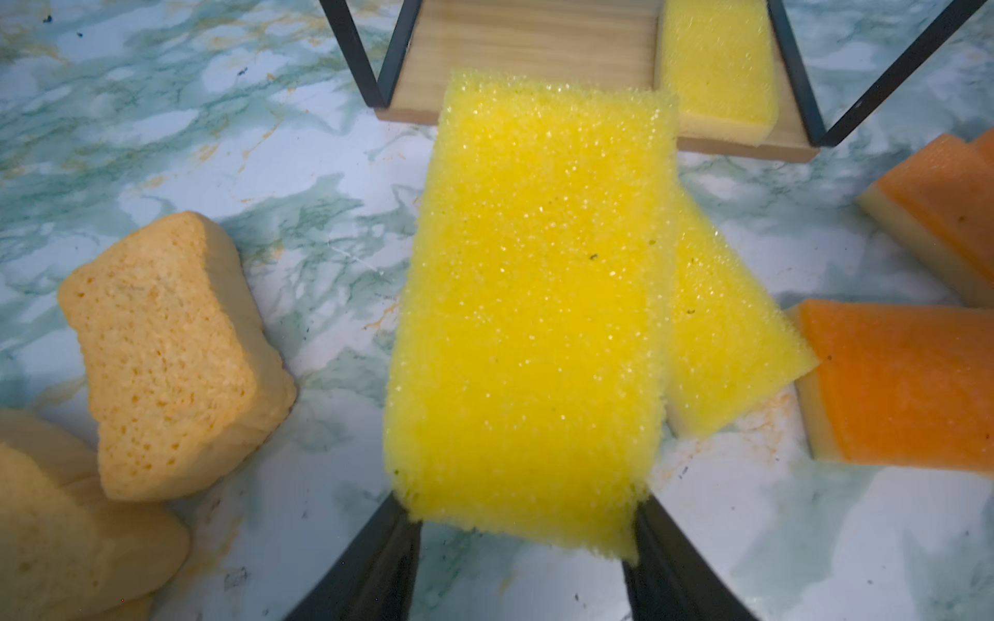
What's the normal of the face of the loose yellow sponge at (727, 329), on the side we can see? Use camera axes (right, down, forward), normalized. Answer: x=-0.04, y=-0.35, z=-0.94
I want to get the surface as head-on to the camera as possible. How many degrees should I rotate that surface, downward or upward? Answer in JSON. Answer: {"turn": "down", "degrees": 21}
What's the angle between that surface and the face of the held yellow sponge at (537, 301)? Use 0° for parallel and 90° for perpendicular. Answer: 9°
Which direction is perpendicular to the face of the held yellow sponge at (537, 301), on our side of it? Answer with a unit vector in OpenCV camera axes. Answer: x=-0.04, y=-0.19, z=-0.98
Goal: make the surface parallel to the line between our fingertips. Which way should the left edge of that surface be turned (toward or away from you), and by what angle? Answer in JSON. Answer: {"turn": "away", "degrees": 1}
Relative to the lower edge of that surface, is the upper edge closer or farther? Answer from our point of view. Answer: Farther
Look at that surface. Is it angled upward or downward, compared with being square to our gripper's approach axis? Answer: Up
